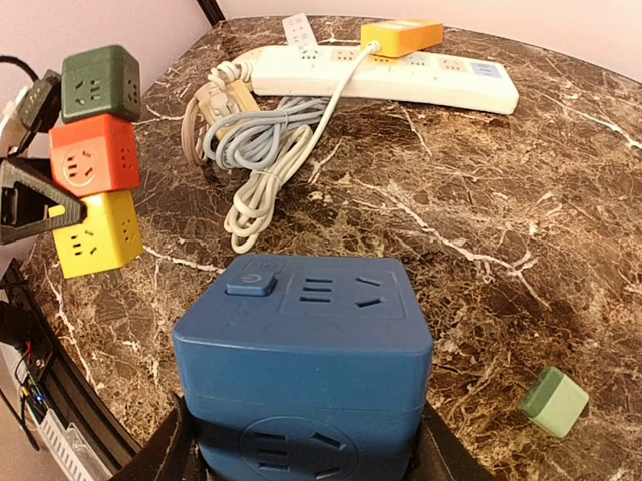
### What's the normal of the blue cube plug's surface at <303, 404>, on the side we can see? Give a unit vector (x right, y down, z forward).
[-0.05, 0.23, -0.97]

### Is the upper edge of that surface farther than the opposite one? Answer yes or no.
no

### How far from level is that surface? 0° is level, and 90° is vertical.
42°

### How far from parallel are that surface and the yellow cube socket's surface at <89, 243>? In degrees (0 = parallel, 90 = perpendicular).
15°

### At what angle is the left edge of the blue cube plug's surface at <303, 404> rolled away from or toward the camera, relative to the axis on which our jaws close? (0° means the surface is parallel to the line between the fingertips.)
4° away from the camera

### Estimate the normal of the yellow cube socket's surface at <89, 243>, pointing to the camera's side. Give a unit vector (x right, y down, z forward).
[0.20, 0.20, -0.96]

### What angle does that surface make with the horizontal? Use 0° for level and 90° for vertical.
47°

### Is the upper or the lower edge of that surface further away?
the lower edge

